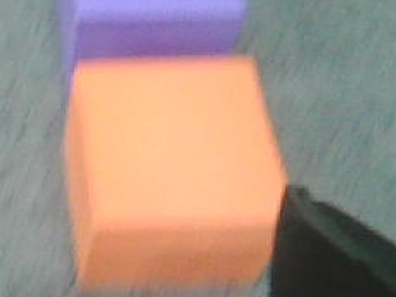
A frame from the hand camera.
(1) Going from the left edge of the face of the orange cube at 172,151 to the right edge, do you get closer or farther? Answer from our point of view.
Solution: farther
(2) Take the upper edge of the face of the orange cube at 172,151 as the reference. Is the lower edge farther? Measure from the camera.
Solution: nope
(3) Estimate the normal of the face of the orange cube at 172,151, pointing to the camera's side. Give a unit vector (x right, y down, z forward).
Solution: [0.19, -0.50, -0.85]
